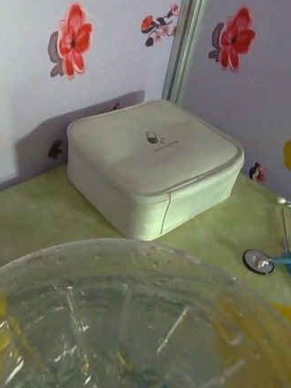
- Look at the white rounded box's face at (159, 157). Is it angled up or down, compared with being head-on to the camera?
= Up
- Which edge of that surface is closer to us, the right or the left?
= Left
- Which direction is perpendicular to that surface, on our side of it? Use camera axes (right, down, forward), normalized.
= x=0.18, y=-0.73, z=-0.66
